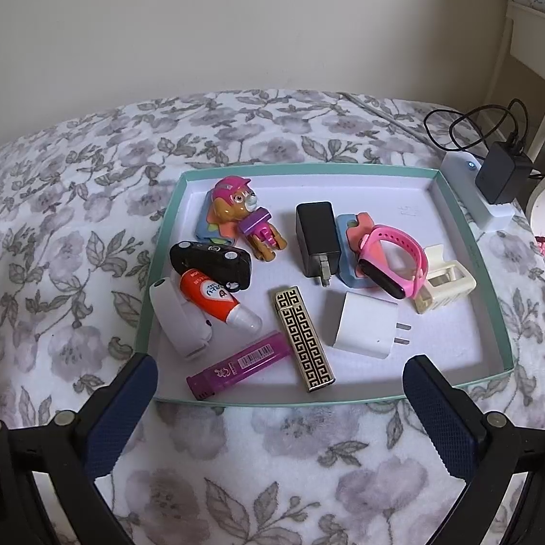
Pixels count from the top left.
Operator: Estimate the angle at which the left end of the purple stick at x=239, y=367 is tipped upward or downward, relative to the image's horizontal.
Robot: Downward by 29 degrees.
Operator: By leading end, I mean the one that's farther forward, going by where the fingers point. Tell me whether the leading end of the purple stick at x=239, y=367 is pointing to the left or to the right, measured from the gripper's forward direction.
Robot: To the right.
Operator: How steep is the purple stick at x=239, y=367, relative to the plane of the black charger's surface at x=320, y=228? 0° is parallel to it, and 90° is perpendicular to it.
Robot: 1 degree.
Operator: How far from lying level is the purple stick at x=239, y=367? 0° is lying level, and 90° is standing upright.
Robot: 1 degree.
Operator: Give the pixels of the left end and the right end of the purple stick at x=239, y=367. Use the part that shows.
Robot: x=191, y=393 and x=287, y=340
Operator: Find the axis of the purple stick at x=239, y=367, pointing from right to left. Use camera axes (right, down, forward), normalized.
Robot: [-0.86, 0.47, -0.22]
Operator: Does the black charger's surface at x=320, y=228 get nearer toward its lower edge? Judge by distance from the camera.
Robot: Yep.
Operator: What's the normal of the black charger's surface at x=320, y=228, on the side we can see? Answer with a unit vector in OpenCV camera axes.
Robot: [-0.02, -0.43, -0.90]
